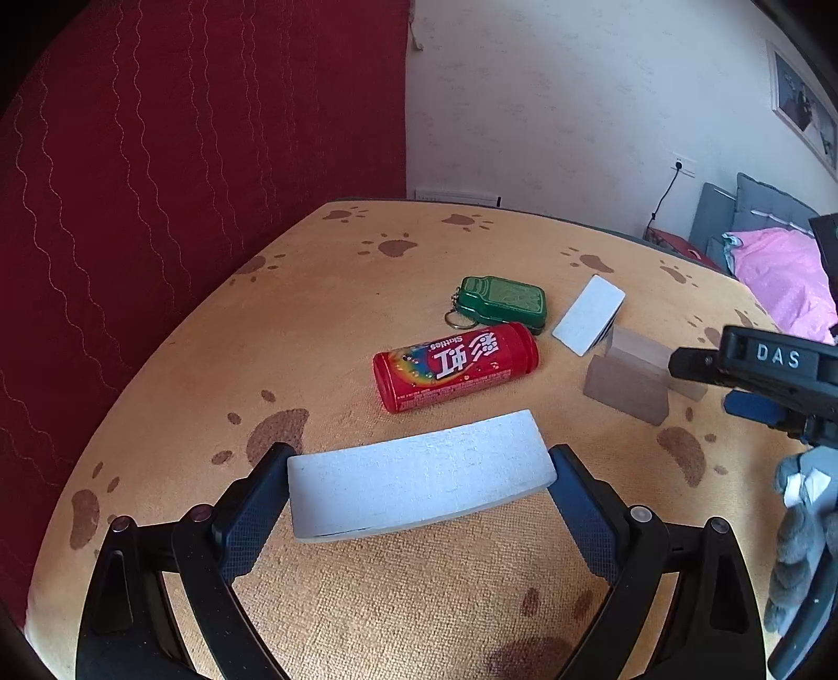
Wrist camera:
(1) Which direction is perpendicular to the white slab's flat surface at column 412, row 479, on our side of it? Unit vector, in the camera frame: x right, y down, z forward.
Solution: [0.01, -0.63, -0.77]
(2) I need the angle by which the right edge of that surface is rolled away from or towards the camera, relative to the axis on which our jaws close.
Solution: 0°
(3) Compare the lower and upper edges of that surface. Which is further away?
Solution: upper
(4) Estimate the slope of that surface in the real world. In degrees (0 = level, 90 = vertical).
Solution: 9°
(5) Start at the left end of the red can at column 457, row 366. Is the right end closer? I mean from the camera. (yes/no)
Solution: no
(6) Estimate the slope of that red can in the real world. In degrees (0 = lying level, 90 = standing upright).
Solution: 1°
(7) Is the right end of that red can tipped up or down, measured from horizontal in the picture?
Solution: up
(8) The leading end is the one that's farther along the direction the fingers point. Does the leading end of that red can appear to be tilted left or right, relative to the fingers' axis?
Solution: right
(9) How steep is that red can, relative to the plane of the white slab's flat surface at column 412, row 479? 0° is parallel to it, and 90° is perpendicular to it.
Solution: 3°
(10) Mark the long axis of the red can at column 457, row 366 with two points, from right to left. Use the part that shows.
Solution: column 535, row 342 and column 378, row 390
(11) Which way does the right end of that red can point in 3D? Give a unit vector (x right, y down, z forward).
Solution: [0.93, -0.25, 0.28]
